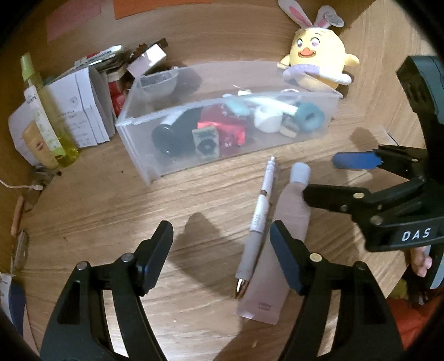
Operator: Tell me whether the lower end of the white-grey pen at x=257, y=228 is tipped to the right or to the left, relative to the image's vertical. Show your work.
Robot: Ends: lower x=236, y=298; upper x=272, y=156
Result: left
